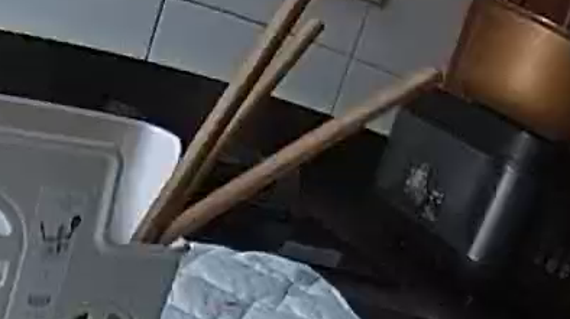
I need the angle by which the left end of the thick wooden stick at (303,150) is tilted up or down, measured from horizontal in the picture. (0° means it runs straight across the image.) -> 31 degrees down.
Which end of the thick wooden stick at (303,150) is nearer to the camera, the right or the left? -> The right end.
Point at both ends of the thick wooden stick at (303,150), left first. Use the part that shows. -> (169,235) and (438,70)
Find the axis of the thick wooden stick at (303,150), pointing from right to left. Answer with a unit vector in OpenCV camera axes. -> [-0.82, 0.54, 0.18]
